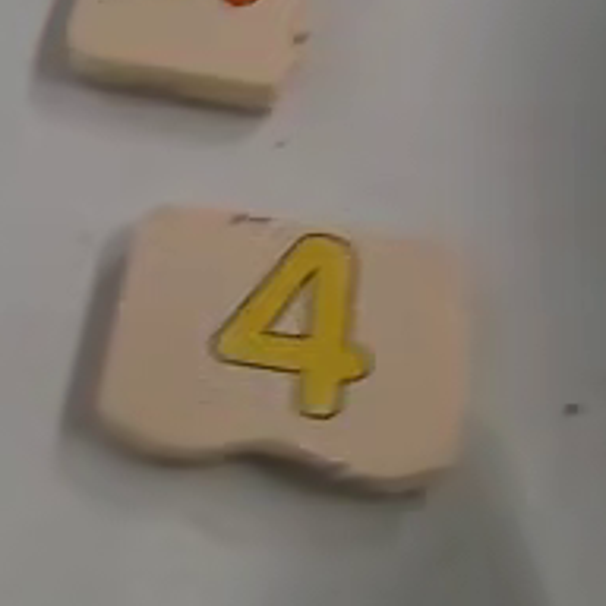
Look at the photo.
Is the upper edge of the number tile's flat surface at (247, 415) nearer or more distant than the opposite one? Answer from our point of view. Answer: More distant
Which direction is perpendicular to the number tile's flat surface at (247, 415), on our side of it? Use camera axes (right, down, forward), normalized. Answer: (0.09, -0.48, -0.87)
